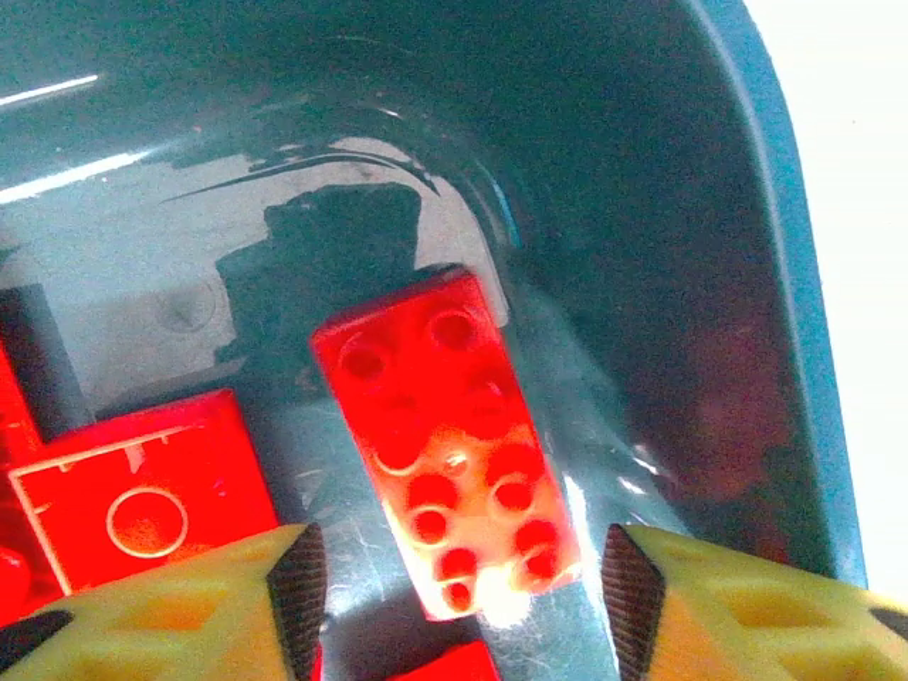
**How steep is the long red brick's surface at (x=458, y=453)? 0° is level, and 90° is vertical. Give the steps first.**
Normal (right, down, forward): x=0.12, y=0.13, z=-0.98
Up: x=0.18, y=0.18, z=-0.97
Result: 4 degrees

